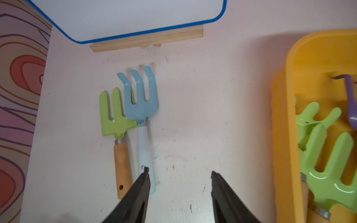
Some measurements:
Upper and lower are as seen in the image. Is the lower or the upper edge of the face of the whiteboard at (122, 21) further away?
lower
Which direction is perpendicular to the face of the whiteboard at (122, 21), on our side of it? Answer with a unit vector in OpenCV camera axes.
x=0.00, y=0.94, z=-0.35
